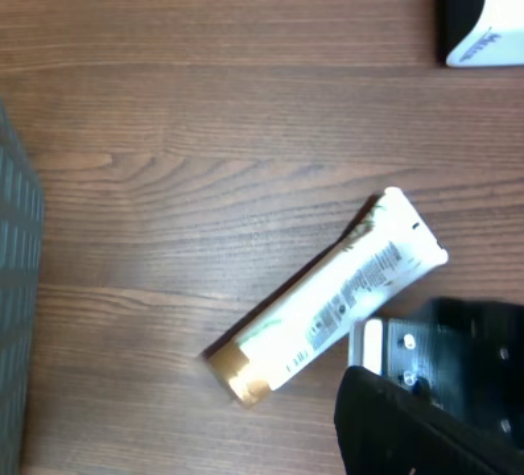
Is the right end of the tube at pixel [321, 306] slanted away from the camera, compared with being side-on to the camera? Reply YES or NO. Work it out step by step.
Ends: right [431, 213]; left [225, 386]
Axis, left to right (right, down, forward): x=0.72, y=-0.65, z=0.24
Result: YES
